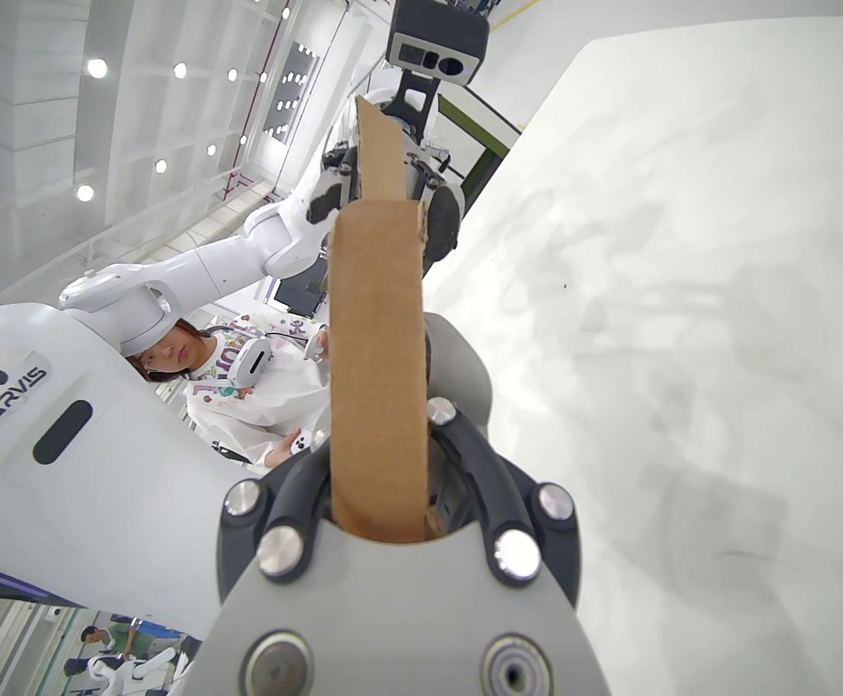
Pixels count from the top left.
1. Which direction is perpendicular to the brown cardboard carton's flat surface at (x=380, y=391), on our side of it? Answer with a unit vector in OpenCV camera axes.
(0.09, -0.02, -1.00)
